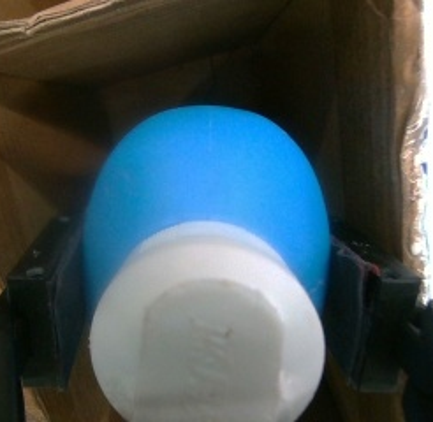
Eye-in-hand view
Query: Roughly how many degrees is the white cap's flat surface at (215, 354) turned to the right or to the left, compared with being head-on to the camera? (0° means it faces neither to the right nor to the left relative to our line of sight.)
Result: 3° right.
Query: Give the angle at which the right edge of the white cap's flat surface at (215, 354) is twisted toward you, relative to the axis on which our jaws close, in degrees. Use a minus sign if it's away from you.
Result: 5
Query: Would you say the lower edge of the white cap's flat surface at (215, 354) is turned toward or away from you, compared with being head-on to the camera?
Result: Away.
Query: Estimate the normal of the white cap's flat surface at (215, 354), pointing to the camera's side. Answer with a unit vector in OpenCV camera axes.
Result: x=0.07, y=0.17, z=-0.98
